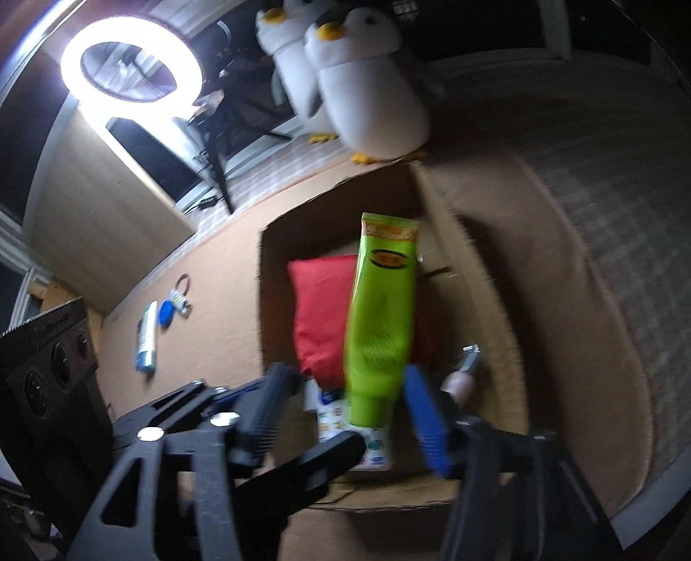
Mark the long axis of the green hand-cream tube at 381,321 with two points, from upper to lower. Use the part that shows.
389,215 and 368,427
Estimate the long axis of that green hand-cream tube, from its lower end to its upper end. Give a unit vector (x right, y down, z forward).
[0.12, -0.96, 0.27]
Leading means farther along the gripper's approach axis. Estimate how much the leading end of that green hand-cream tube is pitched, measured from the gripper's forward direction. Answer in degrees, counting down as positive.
-64
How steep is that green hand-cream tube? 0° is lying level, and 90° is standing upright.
8°
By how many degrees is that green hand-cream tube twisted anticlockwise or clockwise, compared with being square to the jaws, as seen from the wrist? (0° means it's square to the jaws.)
Clockwise by 7°
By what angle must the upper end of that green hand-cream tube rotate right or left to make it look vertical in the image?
Turn it left by 6°
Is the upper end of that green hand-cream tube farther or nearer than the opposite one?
Farther
